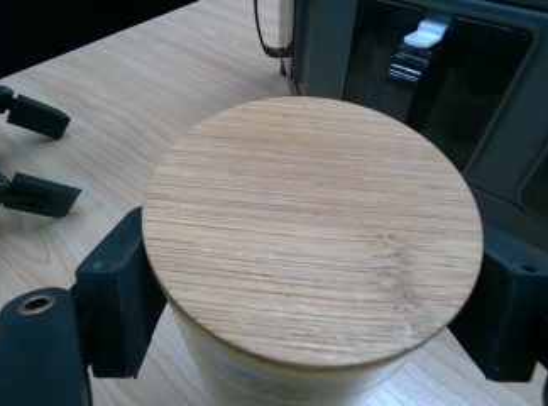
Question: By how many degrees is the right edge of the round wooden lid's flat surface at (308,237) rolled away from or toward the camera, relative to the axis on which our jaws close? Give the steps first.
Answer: Normal (right, down, forward): x=0.03, y=-0.64, z=-0.77
Line between the fingertips: x=1.00, y=0.01, z=0.04
Result: 0°

